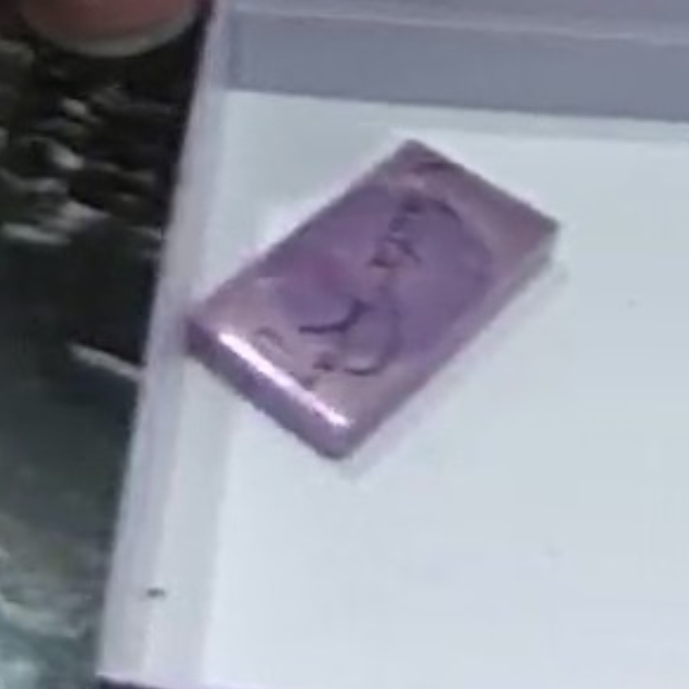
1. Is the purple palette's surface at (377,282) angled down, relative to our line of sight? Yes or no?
no
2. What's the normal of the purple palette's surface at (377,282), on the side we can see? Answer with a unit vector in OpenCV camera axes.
(0.08, -0.57, -0.81)
